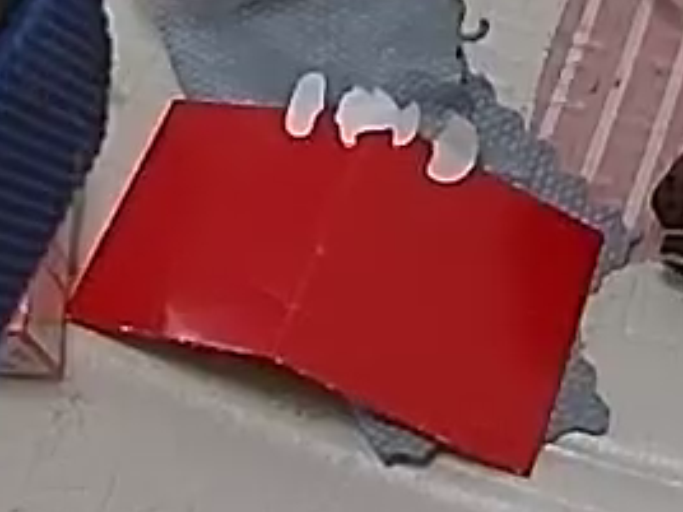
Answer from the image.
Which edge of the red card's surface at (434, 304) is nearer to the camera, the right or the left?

the left edge

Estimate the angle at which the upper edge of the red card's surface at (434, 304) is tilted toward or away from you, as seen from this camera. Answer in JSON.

{"direction": "away", "degrees": 14}

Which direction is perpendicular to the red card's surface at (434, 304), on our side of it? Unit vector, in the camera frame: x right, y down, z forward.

x=0.35, y=-0.25, z=-0.91

